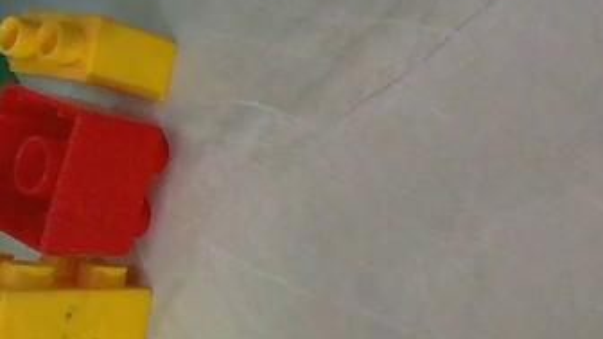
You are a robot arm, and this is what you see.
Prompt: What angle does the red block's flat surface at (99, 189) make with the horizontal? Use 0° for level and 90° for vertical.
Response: 87°

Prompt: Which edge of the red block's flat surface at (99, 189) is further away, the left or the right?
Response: the right edge

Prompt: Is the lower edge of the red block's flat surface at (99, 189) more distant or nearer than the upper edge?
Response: more distant

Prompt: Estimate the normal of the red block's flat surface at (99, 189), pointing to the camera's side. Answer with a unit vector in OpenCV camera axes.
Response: [0.70, 0.20, -0.68]

